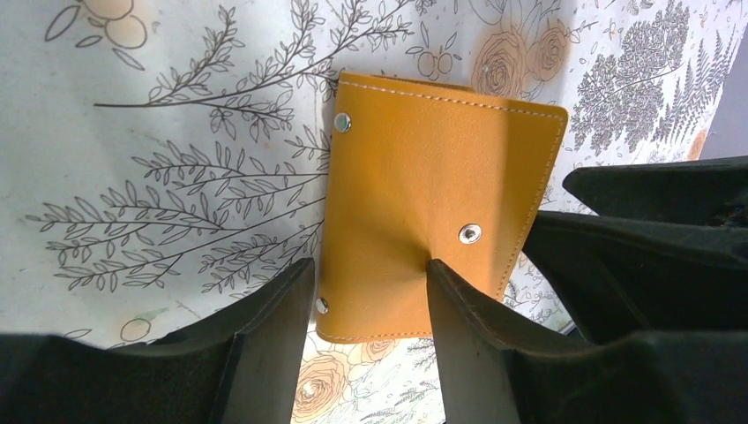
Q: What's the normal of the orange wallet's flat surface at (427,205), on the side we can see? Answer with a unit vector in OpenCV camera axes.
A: x=0.15, y=0.42, z=-0.90
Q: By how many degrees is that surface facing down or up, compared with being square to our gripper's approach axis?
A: Up by 25°
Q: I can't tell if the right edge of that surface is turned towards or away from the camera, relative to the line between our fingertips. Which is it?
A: Away from the camera
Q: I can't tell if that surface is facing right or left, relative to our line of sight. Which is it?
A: Right
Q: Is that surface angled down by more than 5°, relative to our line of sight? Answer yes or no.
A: Yes
